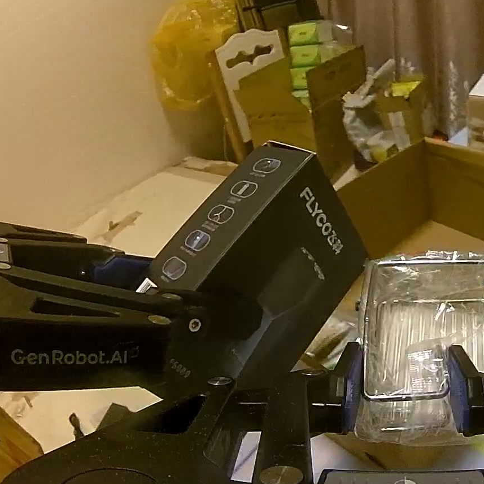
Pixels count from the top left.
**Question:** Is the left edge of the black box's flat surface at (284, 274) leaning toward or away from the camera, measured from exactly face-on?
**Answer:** toward

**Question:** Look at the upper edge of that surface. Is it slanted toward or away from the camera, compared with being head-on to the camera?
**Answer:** toward

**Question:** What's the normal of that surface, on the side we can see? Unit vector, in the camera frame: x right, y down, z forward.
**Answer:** [0.49, 0.11, -0.87]

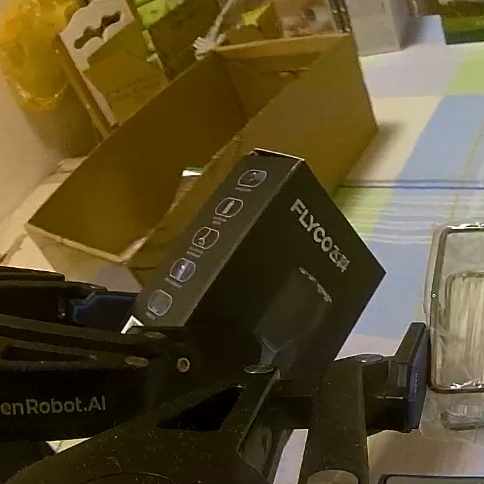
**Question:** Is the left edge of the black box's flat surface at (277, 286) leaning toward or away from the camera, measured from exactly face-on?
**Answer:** toward

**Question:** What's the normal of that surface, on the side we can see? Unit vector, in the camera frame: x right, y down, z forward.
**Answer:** [0.47, 0.07, -0.88]

